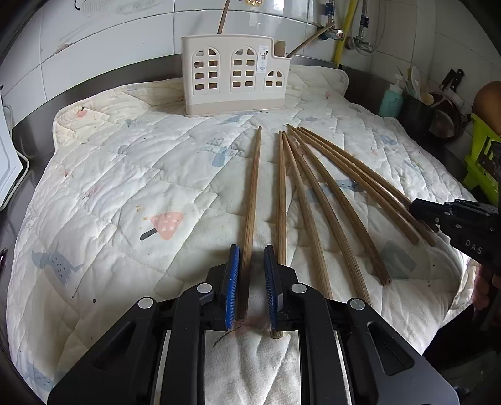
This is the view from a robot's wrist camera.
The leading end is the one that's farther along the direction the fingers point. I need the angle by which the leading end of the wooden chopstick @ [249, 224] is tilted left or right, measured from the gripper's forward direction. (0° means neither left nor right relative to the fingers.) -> Right by 5°
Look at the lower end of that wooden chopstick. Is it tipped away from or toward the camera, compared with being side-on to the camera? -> Toward the camera
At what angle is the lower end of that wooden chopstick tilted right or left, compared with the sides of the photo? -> Left by 6°
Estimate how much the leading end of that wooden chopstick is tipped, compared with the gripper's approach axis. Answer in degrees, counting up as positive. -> 31
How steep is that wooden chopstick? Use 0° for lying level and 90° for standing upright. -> 0°
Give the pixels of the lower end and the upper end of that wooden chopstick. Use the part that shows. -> [240, 320] and [259, 126]
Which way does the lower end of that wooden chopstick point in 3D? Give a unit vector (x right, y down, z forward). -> x=-0.08, y=0.72, z=-0.69
